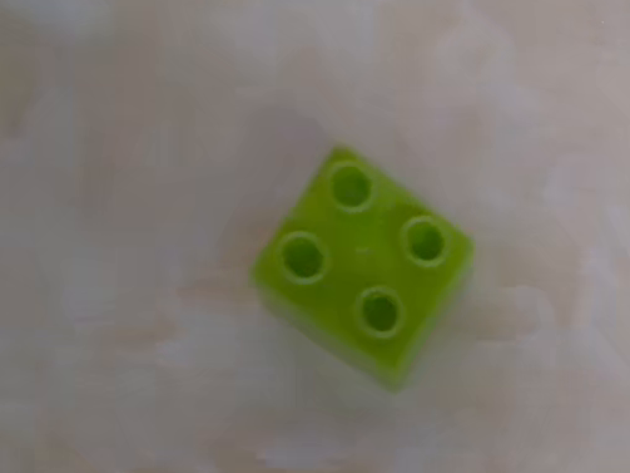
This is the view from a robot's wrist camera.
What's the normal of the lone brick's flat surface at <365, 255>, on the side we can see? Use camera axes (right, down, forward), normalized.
x=-0.06, y=-0.32, z=-0.94
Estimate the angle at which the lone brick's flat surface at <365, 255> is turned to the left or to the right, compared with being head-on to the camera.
left by 1°
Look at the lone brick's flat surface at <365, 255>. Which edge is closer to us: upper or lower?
lower
